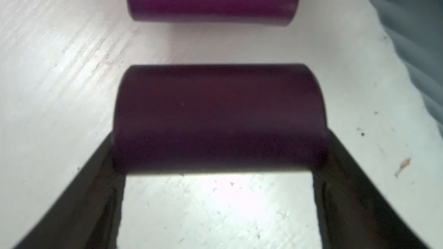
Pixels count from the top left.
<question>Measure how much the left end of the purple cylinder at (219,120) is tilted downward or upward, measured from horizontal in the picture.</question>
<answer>1 degree down.</answer>
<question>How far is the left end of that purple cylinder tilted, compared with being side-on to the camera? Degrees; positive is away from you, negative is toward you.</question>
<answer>-4</answer>
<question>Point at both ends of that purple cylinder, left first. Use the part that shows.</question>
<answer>(113,122) and (326,117)</answer>
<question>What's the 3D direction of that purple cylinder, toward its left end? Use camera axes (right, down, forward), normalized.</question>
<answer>(-1.00, 0.02, -0.07)</answer>
